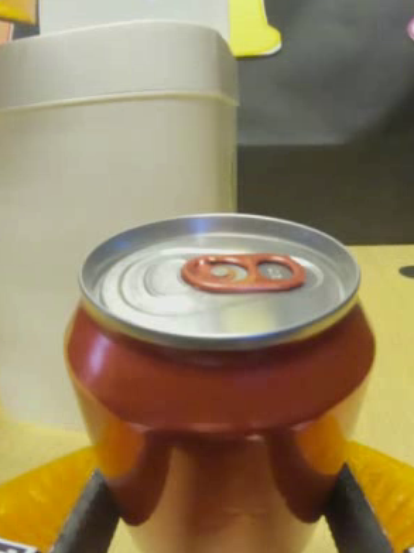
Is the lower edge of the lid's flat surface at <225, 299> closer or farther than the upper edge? closer
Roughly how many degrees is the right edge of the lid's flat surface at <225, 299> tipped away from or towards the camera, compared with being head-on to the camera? 1° away from the camera
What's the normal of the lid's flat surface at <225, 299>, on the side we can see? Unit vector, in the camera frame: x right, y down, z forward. [-0.01, -0.84, -0.54]
